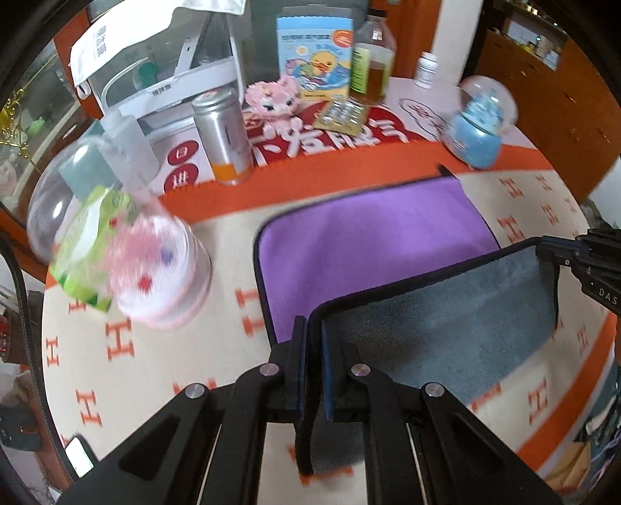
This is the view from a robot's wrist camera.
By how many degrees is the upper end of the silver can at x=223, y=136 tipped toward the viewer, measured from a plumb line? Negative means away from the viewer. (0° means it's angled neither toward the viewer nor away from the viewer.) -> -8
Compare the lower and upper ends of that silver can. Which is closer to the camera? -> the upper end
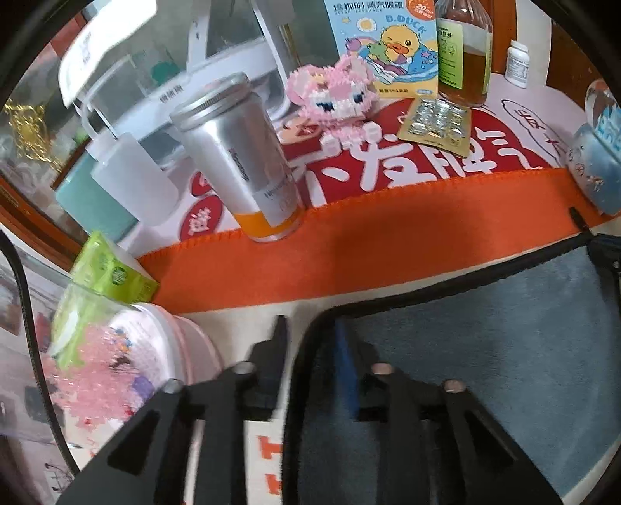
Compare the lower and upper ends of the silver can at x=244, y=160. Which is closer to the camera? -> the upper end
